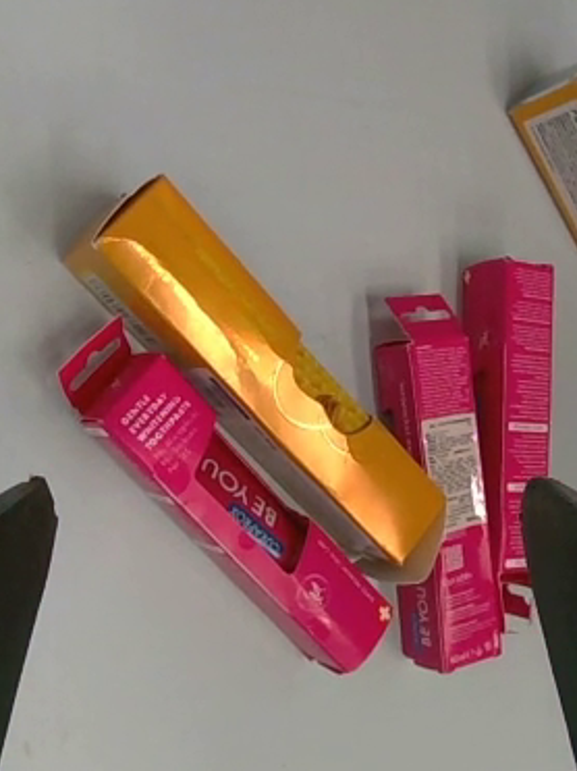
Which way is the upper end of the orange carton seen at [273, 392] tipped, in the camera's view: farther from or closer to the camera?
closer
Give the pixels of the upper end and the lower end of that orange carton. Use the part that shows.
[112, 210] and [431, 572]
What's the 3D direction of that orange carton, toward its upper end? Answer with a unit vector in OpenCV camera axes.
[-0.62, -0.71, -0.34]
